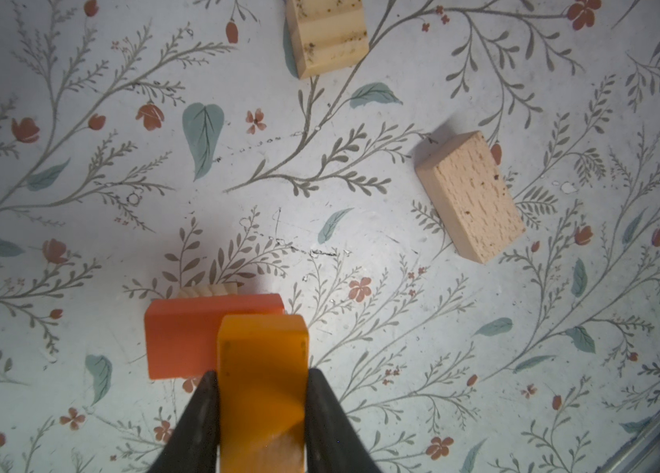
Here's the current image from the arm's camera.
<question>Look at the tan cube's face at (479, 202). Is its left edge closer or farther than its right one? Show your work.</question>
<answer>Normal (right, down, forward): x=0.33, y=0.19, z=-0.93
Result: closer</answer>
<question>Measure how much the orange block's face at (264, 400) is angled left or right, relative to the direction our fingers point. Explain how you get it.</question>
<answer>Normal (right, down, forward): x=0.25, y=0.10, z=-0.96
Fingers: x=-0.22, y=-0.46, z=0.86
Result: right by 1°</answer>
